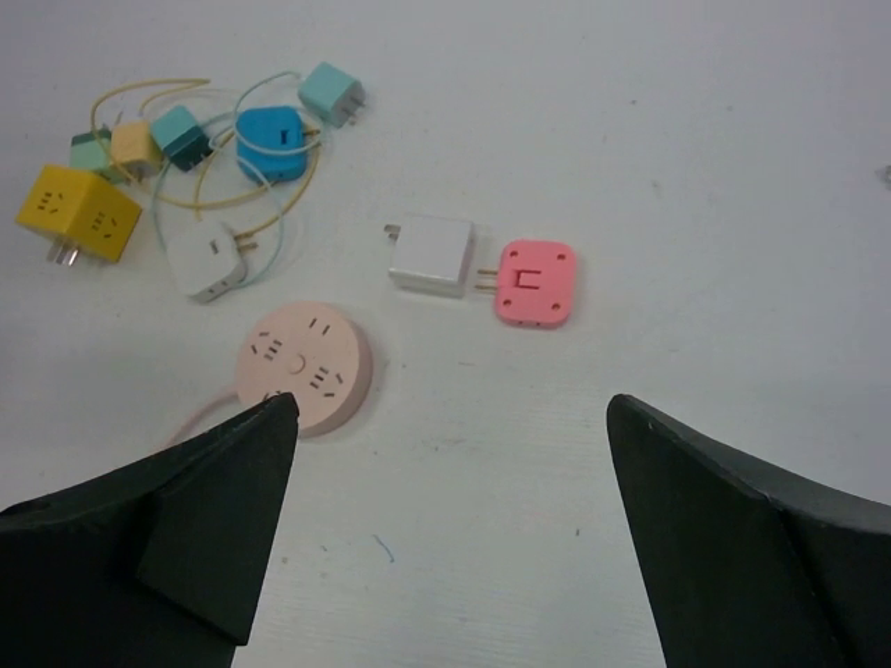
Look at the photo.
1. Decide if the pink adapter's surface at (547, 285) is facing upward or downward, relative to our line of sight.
upward
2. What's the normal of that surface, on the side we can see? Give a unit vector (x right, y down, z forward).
[-0.20, -0.29, -0.94]
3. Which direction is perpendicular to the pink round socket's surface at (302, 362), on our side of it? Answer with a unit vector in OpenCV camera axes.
[-0.19, -0.29, -0.94]
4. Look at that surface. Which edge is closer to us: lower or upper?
the lower edge
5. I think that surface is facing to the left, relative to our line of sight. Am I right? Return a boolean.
true
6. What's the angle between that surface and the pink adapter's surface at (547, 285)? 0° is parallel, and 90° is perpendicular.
0°
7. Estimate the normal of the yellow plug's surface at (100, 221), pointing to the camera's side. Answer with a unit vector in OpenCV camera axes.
[0.94, 0.21, -0.27]
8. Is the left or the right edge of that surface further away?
the right edge
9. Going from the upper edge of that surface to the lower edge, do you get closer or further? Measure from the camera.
further
